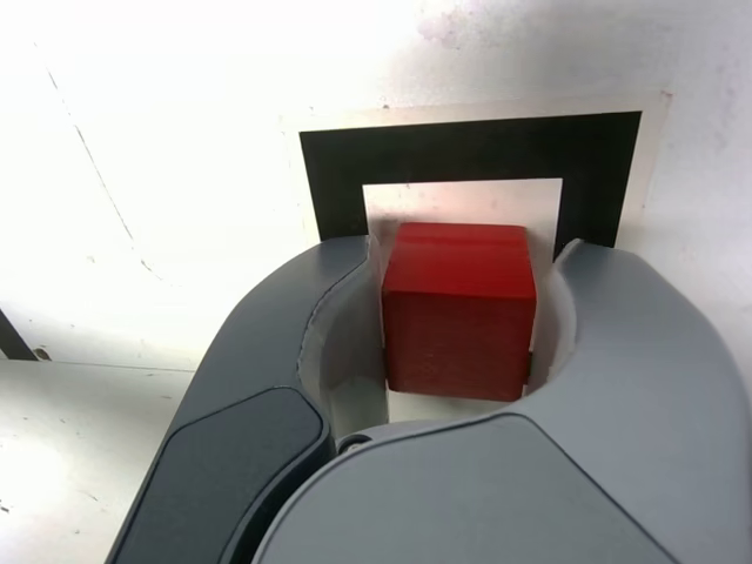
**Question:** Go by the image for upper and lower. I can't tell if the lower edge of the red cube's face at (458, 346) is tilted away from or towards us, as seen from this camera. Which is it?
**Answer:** away

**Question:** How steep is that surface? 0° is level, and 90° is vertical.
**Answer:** 7°

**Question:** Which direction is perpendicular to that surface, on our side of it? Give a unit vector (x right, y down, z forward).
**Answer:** x=-0.21, y=0.47, z=-0.86

